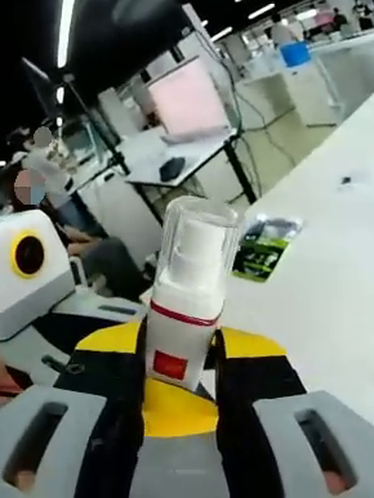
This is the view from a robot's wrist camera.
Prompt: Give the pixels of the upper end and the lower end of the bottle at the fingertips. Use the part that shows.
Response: (207, 199) and (166, 385)

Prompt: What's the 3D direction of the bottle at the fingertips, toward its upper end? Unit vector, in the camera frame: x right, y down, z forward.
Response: x=0.19, y=-0.96, z=-0.18

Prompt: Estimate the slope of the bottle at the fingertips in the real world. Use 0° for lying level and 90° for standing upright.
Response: 45 degrees.

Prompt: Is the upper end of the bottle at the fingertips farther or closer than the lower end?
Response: Closer.

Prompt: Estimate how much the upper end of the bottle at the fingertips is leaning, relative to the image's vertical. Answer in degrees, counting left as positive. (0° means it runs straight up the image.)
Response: -12

